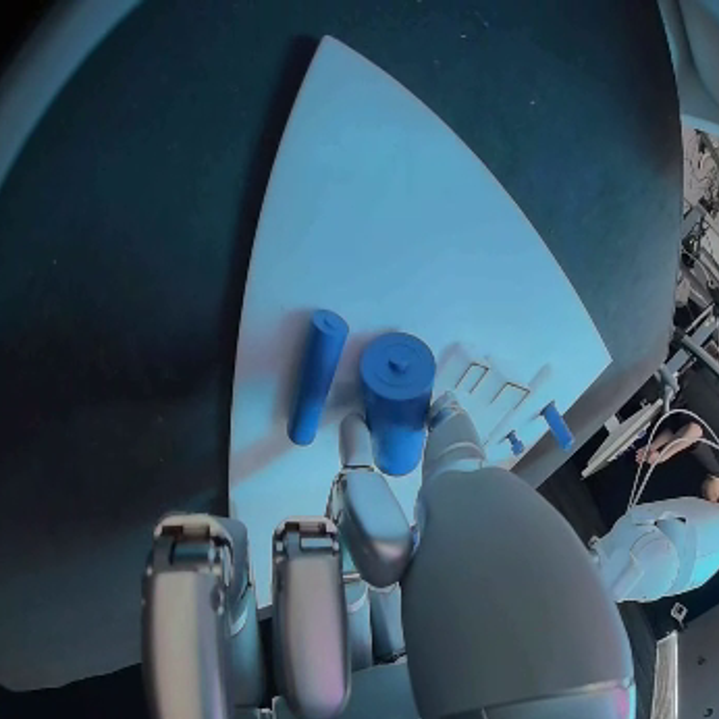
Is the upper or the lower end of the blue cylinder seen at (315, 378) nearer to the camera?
upper
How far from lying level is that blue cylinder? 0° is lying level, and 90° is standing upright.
0°
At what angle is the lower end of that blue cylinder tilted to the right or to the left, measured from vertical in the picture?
15° left
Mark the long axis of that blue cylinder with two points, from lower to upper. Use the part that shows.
(298, 444) and (333, 313)
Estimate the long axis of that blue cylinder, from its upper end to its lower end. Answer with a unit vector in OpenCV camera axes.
x=-0.36, y=0.79, z=0.50
